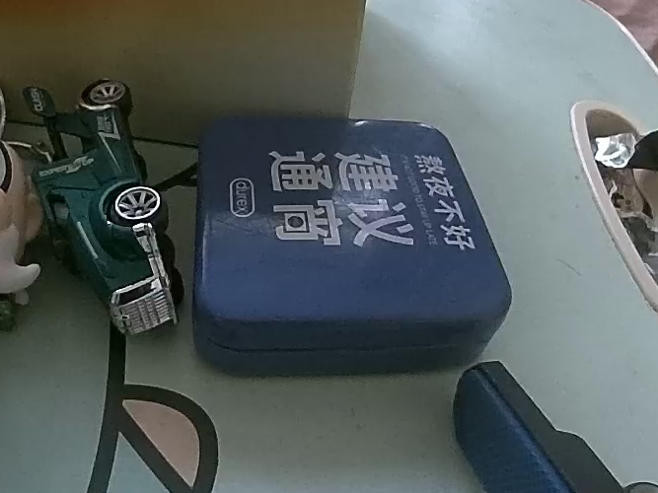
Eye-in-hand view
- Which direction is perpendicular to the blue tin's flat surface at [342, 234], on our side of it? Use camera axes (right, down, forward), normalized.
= x=0.15, y=-0.66, z=-0.73
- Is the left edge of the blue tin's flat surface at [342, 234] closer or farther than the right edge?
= Closer
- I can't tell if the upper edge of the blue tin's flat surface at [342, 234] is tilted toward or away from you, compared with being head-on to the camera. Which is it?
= Away
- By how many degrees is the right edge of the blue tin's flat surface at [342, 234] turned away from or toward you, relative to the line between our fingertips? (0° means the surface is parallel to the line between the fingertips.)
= Toward by 1 deg
